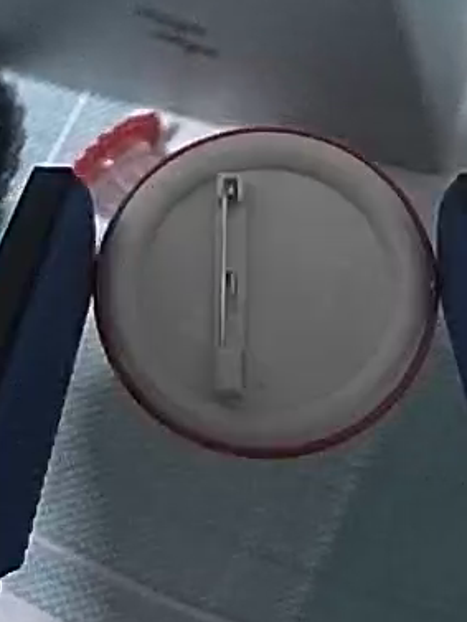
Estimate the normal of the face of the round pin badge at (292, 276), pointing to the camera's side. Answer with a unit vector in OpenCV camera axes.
[0.04, -0.13, -0.99]
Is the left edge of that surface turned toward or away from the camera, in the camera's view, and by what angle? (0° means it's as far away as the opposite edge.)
5° toward
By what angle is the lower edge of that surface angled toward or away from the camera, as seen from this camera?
10° toward
